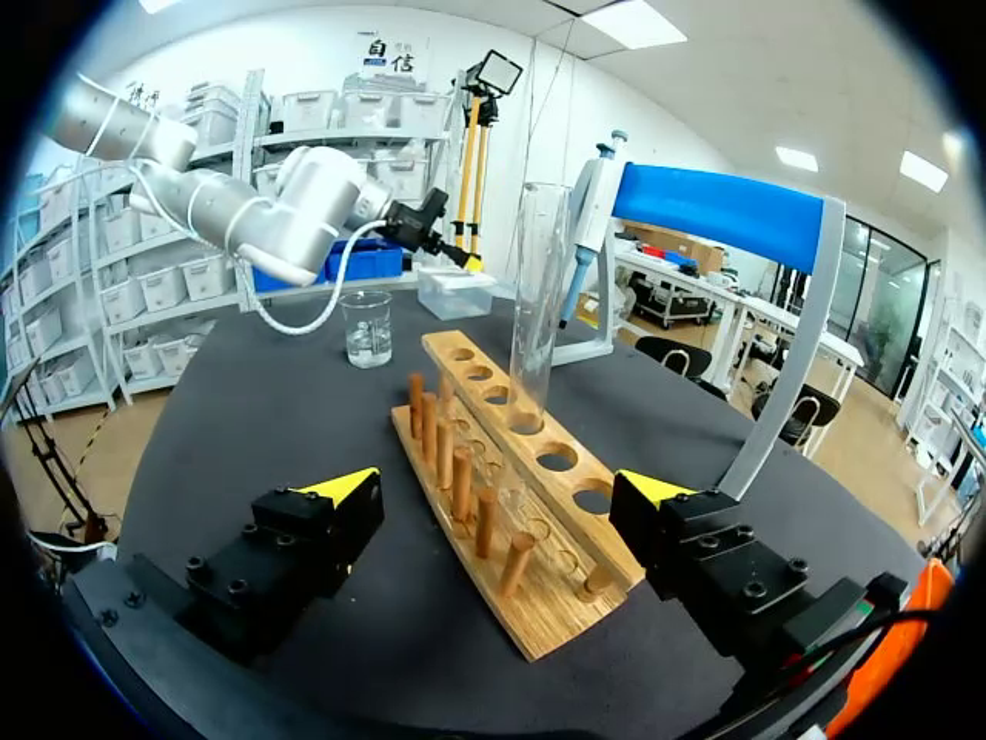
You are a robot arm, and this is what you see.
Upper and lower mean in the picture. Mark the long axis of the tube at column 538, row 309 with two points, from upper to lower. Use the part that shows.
column 550, row 184 and column 522, row 433

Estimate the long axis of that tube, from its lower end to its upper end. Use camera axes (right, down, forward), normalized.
[0.05, -0.86, -0.50]

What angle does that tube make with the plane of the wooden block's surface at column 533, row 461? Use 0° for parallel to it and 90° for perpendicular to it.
90°

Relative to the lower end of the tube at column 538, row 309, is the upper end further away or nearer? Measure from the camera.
Nearer

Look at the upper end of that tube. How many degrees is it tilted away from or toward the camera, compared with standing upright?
Toward the camera by 1°

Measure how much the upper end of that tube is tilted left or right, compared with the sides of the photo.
Right by 6°

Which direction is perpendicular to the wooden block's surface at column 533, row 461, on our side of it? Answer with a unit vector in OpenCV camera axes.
[0.05, -0.87, -0.50]

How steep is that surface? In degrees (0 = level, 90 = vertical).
2°

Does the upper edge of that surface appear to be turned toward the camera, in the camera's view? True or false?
False

